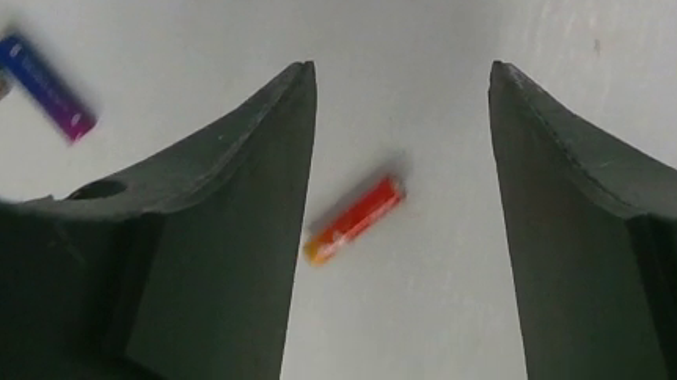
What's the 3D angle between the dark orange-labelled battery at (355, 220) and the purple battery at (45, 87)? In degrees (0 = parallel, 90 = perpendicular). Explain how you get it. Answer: Ends: right (400, 183); left (307, 259)
Axis, left to right (right, down, forward): x=0.71, y=-0.57, z=-0.41
Other ends: upper (3, 38); lower (85, 133)
Other axis, lower to upper: x=-0.62, y=-0.73, z=-0.28
Result: 85°.
